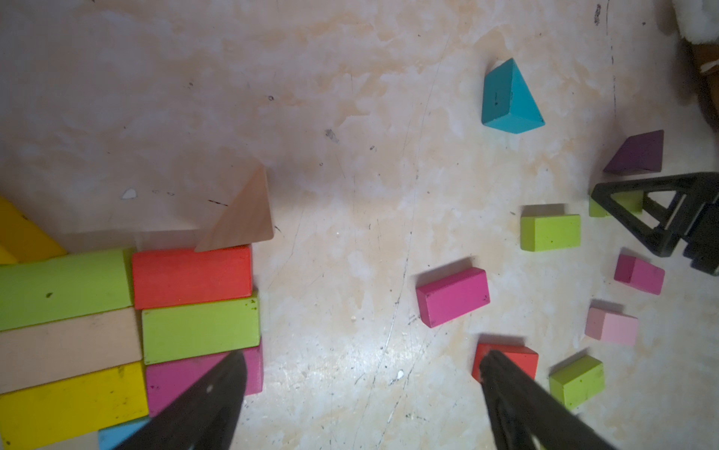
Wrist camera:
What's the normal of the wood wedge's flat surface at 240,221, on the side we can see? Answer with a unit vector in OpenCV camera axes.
[0.28, 0.06, -0.96]
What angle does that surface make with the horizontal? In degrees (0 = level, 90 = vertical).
1°.
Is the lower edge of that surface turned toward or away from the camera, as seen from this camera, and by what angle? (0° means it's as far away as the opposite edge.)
Away from the camera by 3°.
